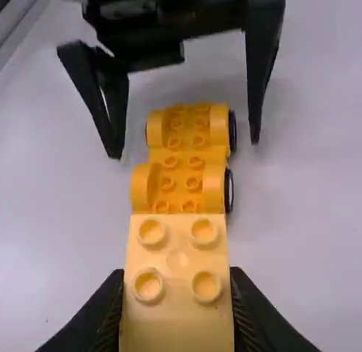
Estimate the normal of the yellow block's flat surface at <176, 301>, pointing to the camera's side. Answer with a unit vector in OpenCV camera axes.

x=-0.05, y=-0.44, z=-0.90

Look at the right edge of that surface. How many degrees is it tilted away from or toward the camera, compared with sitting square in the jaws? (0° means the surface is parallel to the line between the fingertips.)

2° toward the camera

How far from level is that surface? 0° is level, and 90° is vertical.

14°

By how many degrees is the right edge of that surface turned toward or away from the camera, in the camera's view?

3° toward the camera

